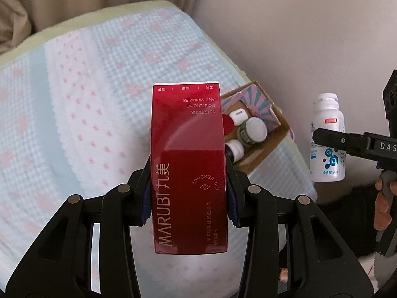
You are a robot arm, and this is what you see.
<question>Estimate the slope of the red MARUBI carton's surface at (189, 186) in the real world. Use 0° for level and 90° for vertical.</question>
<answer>17 degrees</answer>
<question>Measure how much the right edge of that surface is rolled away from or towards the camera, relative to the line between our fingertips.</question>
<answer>1 degree towards</answer>
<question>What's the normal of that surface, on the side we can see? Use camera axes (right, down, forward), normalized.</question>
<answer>x=0.04, y=-0.11, z=-0.99</answer>
